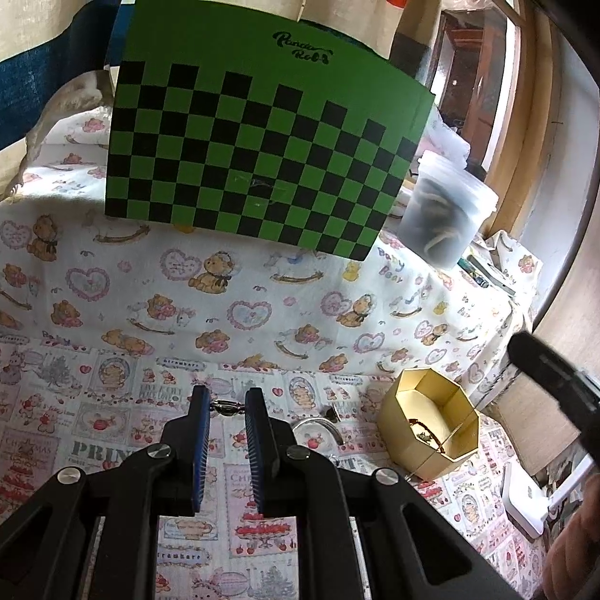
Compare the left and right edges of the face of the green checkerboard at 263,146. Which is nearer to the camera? Left.
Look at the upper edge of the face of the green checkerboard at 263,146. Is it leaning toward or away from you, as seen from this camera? Toward.
